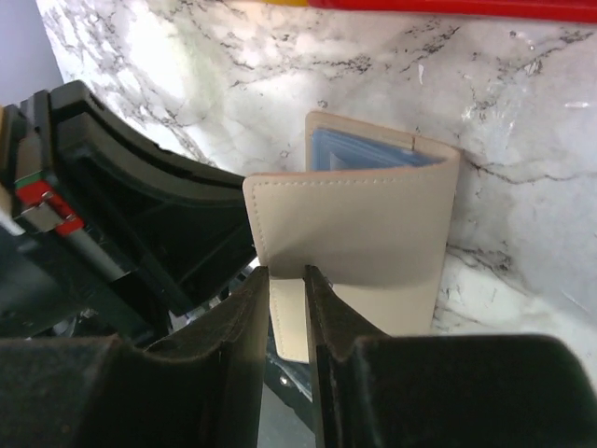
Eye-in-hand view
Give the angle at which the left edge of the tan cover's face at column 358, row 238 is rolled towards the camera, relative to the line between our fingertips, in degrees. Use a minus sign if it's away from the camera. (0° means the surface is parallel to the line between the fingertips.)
-1
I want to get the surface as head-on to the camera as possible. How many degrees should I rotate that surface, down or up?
turn it up by 36 deg
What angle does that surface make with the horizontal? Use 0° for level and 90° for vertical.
45 deg
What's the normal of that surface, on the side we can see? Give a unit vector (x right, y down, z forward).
(-0.01, 0.54, -0.84)
